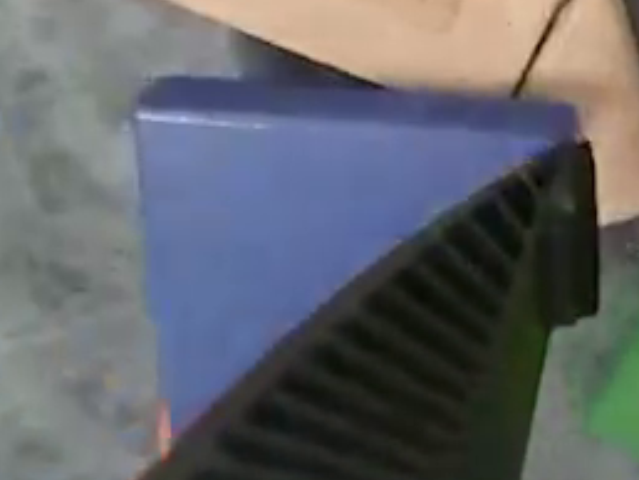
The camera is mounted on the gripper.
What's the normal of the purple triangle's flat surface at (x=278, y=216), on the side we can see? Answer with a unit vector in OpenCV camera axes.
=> (-0.28, 0.51, -0.81)
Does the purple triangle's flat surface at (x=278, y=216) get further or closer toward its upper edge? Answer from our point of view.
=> closer
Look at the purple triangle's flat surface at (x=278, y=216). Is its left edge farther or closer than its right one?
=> farther
